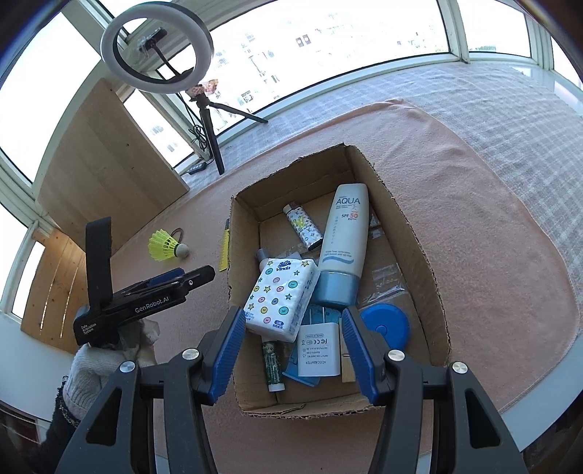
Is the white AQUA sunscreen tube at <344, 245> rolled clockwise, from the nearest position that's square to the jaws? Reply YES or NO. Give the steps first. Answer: Ends: upper <351, 181>; lower <333, 308>
Axis, lower to upper (right, down, forward): [0.22, -0.88, 0.42]
Fingers: [0.00, -0.19, 0.98]
Result: YES
